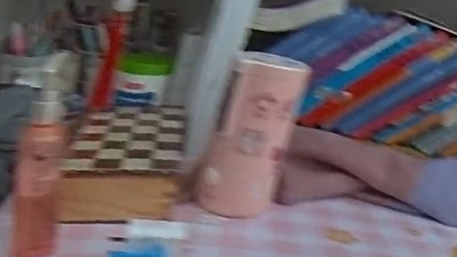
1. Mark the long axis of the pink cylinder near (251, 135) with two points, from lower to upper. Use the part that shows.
(230, 217) and (277, 55)
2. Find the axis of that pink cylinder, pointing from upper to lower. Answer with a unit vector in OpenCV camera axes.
(-0.20, 0.95, 0.25)
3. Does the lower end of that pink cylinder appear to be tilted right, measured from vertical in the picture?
nope
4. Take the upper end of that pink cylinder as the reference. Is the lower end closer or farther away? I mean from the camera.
farther away
